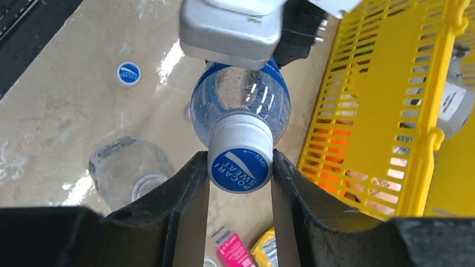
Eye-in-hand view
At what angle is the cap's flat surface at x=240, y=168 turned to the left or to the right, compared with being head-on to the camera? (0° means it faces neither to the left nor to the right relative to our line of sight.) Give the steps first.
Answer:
Normal (right, down, forward): [0.05, 0.50, -0.87]
Result: to the right by 4°
